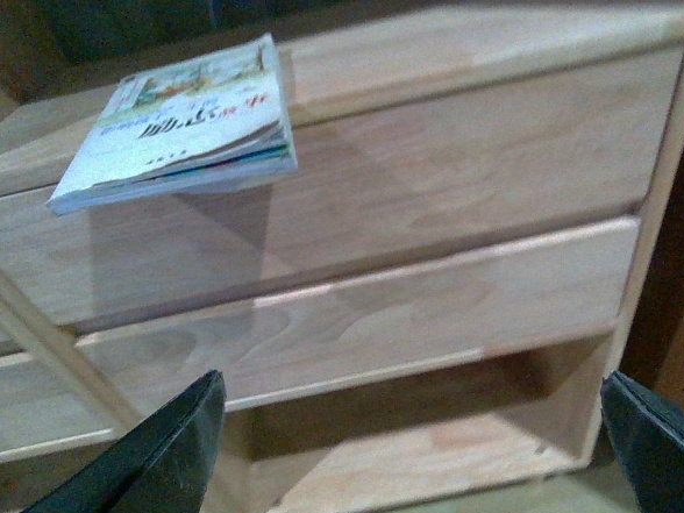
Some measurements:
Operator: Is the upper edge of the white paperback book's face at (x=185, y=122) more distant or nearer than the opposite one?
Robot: more distant
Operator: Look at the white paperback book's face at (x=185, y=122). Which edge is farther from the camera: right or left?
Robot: left
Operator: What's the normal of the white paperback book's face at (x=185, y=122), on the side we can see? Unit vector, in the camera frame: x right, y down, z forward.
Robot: (-0.24, -0.74, -0.63)
